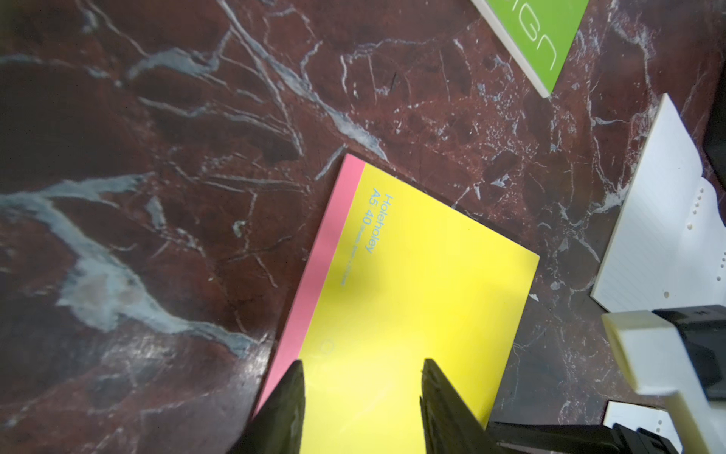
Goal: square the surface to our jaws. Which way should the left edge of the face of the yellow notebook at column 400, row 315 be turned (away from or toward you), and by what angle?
turn it away from me by 25 degrees
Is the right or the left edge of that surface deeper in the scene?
right
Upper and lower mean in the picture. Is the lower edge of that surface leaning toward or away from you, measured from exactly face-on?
away
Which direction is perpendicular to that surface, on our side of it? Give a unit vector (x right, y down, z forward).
[0.43, 0.10, -0.90]
